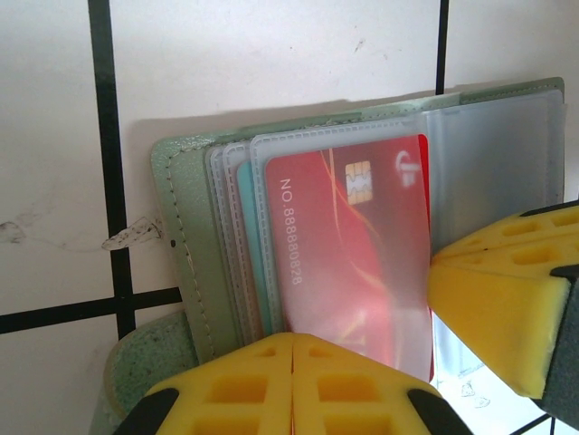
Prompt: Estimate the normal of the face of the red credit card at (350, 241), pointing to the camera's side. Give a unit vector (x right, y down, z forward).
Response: [0.46, 0.13, -0.88]

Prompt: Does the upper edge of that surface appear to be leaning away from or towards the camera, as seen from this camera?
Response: Towards

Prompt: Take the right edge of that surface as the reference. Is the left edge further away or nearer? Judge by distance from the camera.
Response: Nearer

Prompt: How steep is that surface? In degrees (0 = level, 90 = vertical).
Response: 1°

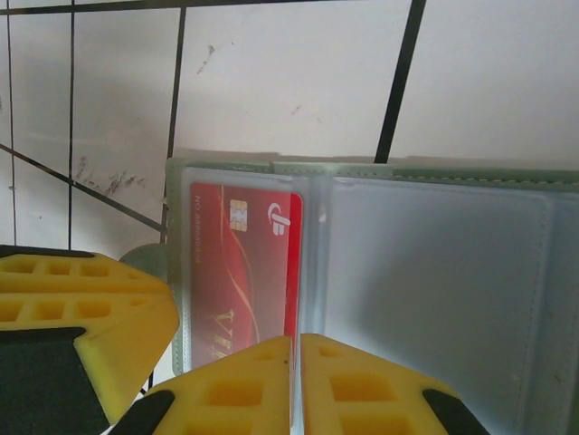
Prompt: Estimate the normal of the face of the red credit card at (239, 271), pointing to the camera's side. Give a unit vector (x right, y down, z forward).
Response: [-0.59, 0.09, -0.80]

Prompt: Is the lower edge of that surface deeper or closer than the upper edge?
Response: Deeper

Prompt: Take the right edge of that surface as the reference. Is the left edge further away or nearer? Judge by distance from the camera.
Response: Further away

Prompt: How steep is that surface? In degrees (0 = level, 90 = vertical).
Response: 0°

